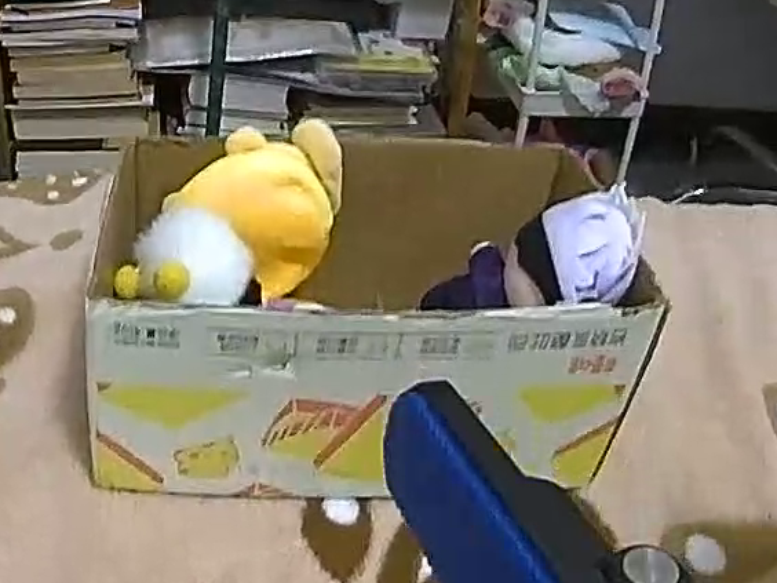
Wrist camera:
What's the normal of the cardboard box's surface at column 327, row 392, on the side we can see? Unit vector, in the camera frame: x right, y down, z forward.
(0.15, 0.62, -0.77)
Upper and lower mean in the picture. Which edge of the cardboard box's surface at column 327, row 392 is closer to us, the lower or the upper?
Upper
